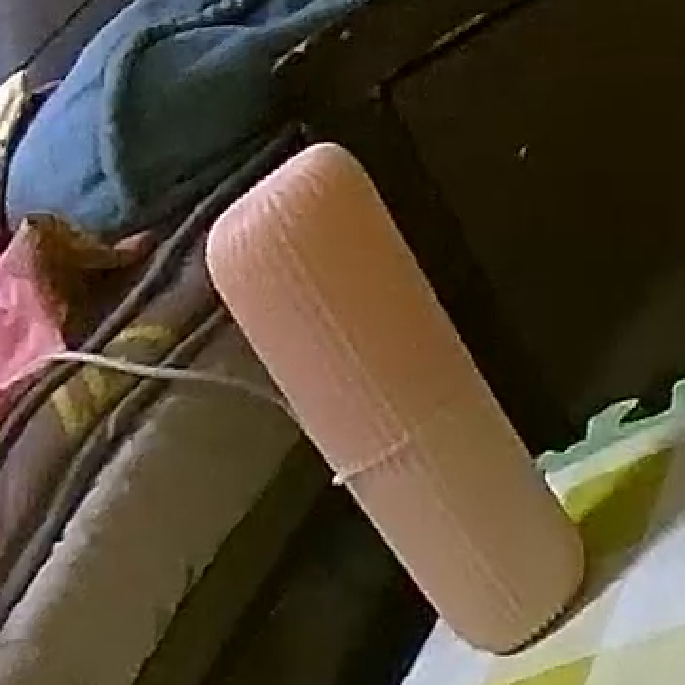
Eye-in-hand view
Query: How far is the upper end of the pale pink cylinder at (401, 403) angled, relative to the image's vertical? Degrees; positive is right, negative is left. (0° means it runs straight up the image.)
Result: -30
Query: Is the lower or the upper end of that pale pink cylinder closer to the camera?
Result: upper
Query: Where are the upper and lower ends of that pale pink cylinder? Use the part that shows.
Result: (275, 169) and (543, 633)
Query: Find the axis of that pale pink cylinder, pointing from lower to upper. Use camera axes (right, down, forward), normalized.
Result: [-0.54, -0.81, -0.23]
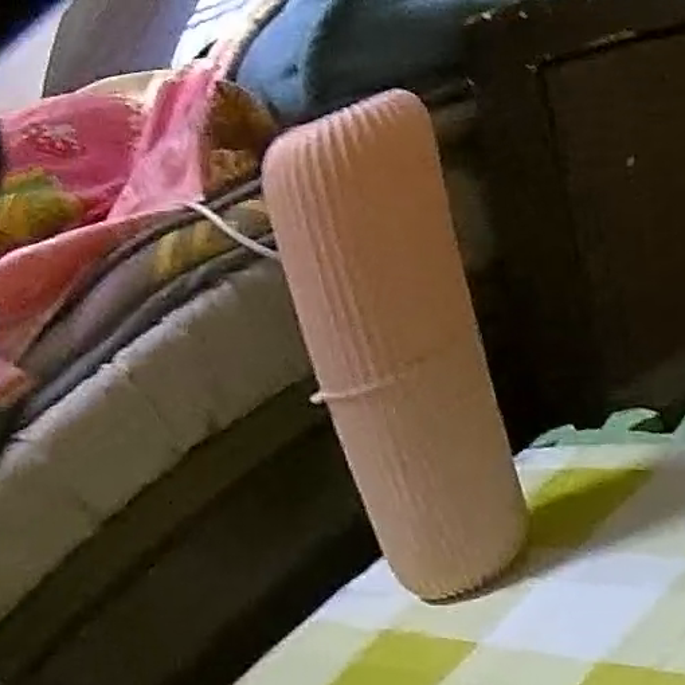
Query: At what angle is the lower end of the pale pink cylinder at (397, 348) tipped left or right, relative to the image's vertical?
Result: 15 deg right
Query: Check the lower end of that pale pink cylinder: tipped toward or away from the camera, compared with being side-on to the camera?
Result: away
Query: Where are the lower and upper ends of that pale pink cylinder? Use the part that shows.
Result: (474, 588) and (343, 107)
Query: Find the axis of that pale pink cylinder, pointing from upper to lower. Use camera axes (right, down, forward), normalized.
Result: [0.35, 0.91, 0.22]
